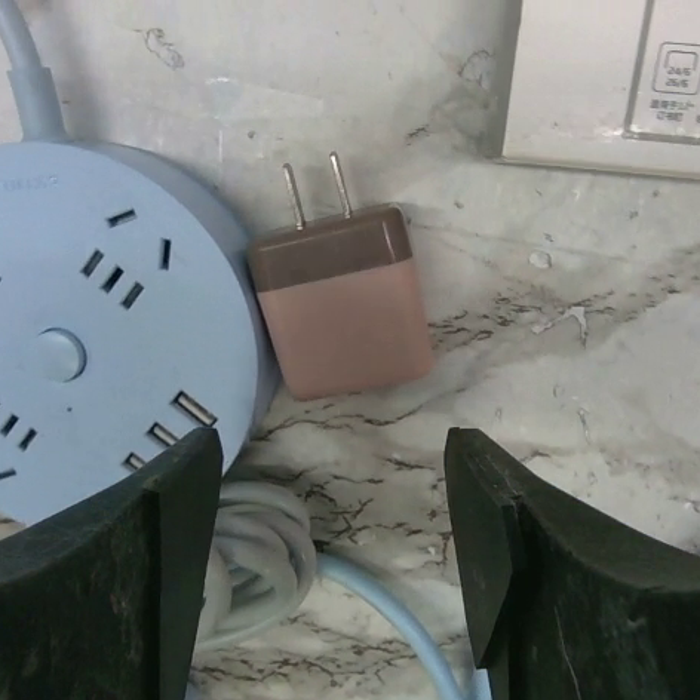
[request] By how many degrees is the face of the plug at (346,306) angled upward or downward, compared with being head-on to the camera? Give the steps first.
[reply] Normal (right, down, forward): (-0.09, 0.30, -0.95)
Result: 14° downward.
